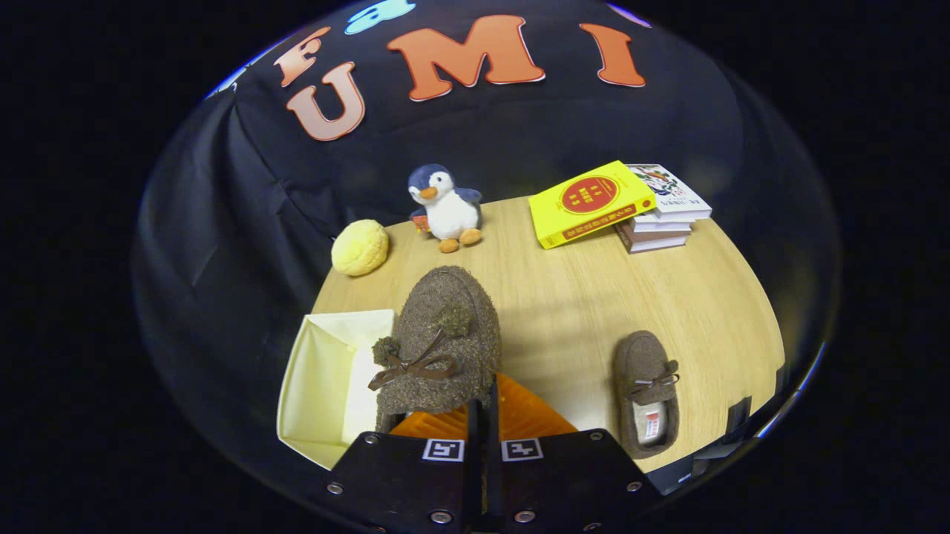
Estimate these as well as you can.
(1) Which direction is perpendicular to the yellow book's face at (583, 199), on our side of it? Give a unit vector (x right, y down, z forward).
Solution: x=-0.58, y=-0.54, z=-0.61
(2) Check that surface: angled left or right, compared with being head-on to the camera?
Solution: left
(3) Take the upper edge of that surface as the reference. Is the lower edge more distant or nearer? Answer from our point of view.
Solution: nearer
